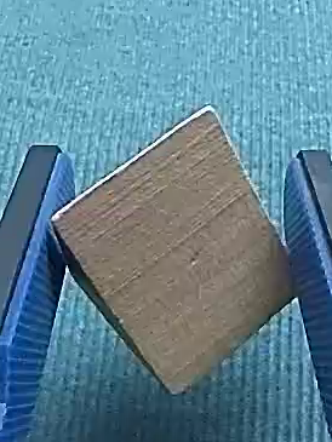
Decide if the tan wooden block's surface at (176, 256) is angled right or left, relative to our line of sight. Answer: Right
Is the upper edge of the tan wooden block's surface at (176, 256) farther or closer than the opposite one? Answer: Closer
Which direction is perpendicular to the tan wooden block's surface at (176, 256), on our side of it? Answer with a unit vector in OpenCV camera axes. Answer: [0.35, 0.16, -0.92]
